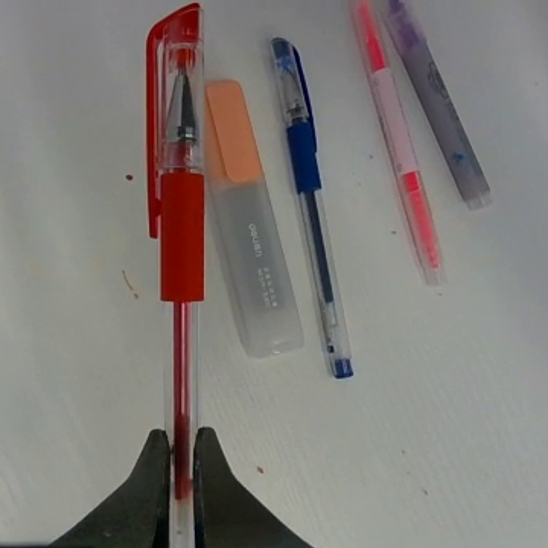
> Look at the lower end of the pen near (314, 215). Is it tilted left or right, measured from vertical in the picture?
right
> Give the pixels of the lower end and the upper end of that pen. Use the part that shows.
(342, 378) and (283, 36)
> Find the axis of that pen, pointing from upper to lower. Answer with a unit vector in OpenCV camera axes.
x=0.18, y=0.98, z=-0.06
